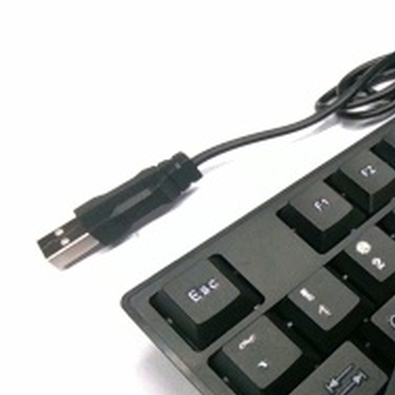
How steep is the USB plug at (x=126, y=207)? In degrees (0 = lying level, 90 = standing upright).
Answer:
6°
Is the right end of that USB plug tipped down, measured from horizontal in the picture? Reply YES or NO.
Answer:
NO
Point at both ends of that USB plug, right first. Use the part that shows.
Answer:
(x=193, y=162) and (x=49, y=258)
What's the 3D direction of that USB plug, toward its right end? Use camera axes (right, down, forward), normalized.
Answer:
[0.77, -0.62, 0.14]
